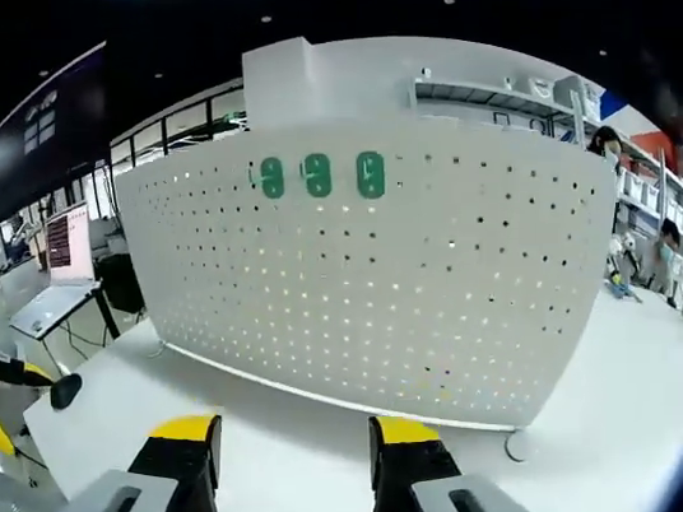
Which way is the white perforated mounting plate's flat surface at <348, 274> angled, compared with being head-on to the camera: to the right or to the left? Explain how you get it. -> Normal (right, down, forward): x=-0.29, y=0.32, z=-0.90
Result: to the left
